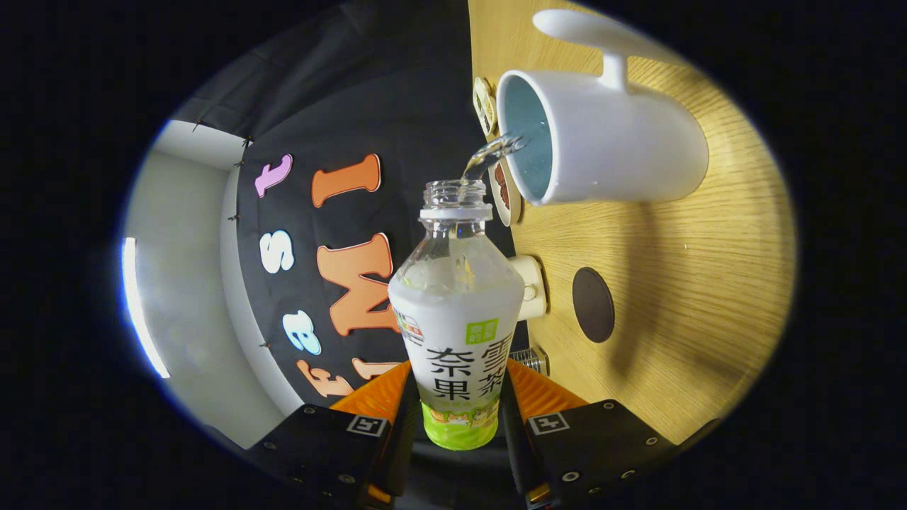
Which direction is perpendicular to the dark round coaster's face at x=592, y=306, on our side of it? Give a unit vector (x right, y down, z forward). [-0.97, 0.24, -0.03]
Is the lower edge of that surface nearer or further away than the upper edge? Further away
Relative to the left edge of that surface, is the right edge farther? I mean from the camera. No
